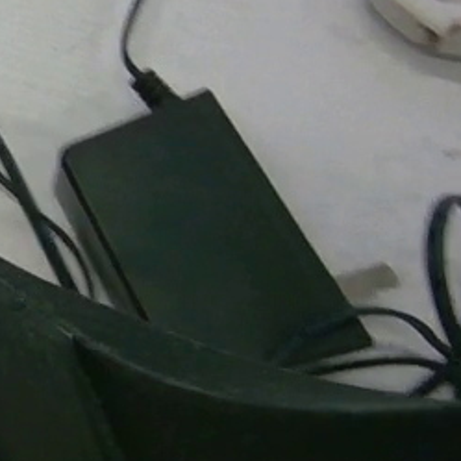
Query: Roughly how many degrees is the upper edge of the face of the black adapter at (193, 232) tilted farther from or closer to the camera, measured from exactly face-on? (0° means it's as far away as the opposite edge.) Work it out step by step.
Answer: Normal (right, down, forward): x=0.21, y=-0.26, z=-0.94
Result: 15° farther from the camera.
